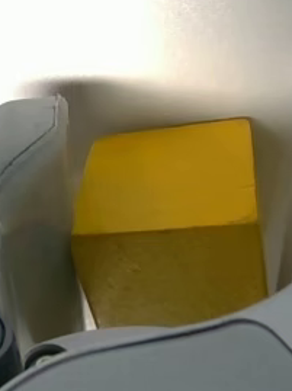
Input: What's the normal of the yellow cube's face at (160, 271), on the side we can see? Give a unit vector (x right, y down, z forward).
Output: x=-0.08, y=0.54, z=-0.84
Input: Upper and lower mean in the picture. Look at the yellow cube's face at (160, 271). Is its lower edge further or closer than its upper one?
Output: Further.
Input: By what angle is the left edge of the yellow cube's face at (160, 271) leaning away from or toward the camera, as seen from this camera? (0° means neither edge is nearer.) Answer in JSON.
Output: {"direction": "away", "degrees": 5}
